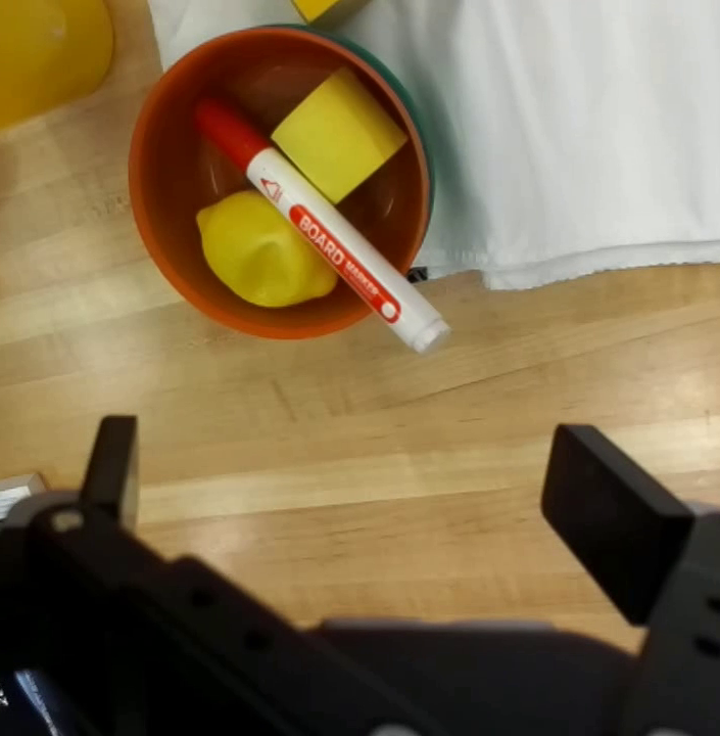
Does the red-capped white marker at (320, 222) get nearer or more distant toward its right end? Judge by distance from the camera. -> nearer
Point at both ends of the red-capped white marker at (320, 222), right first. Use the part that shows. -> (438, 340) and (200, 103)
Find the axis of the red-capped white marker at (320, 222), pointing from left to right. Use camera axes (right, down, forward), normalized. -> (0.65, 0.71, -0.26)
